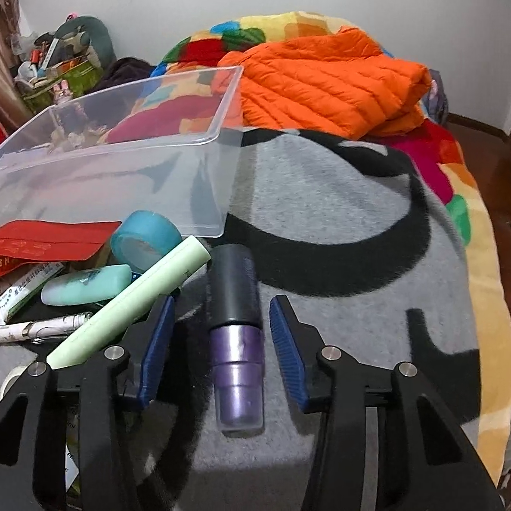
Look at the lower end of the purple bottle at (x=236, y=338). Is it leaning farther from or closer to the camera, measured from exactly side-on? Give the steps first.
Ends: lower (x=243, y=430); upper (x=229, y=244)
Axis, upper to lower (right, down, forward): [0.12, 0.87, -0.47]
Result: closer
